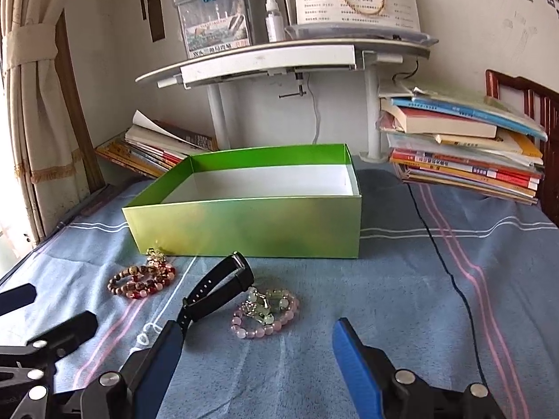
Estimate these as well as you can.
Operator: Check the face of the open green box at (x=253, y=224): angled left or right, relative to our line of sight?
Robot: Left.
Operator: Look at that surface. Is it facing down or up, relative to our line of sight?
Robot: Down.
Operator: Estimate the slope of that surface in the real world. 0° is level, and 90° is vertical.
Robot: 89 deg.
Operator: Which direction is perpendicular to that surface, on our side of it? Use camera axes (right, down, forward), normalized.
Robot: [-0.14, 0.48, -0.86]
